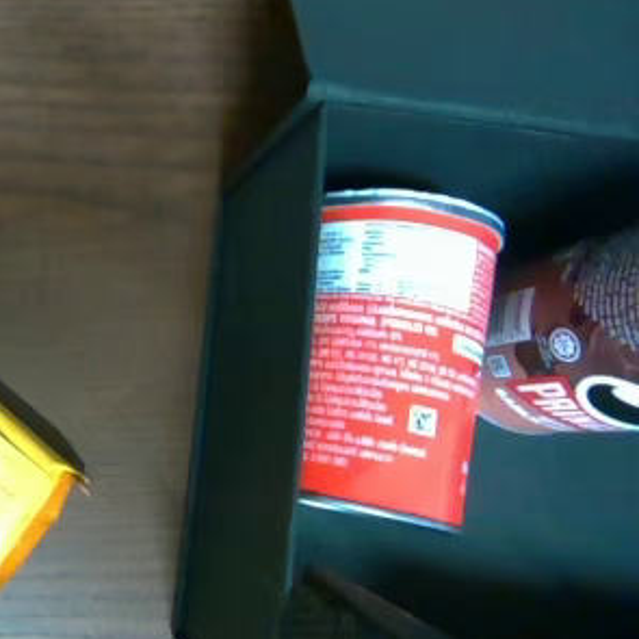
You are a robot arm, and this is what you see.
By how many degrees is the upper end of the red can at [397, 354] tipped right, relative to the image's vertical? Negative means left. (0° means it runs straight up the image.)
4

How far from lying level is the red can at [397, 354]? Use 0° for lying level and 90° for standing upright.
2°

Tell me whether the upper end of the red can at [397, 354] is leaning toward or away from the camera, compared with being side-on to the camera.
away

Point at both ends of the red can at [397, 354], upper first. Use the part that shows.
[408, 188] and [386, 519]

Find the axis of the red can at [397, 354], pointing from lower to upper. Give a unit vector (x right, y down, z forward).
x=0.06, y=-0.97, z=0.25

